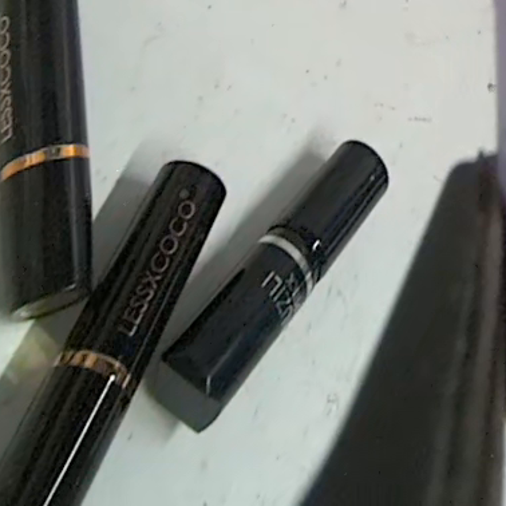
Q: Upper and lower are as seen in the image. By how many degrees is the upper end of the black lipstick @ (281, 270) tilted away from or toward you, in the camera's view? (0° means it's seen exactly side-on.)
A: 29 degrees away from me
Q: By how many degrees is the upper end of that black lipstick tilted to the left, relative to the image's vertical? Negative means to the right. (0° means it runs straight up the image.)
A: -39
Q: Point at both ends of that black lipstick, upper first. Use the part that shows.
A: (377, 153) and (170, 407)
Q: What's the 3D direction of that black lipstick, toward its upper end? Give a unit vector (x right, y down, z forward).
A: (0.62, -0.63, 0.47)
